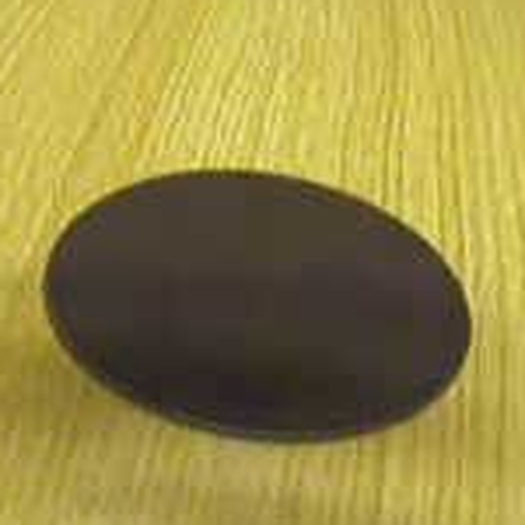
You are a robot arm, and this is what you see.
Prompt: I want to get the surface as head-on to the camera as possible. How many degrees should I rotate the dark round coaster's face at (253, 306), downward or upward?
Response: turn it 45° down

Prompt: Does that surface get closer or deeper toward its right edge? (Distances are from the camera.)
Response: deeper

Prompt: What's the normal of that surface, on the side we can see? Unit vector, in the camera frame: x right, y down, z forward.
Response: [0.16, -0.73, -0.67]

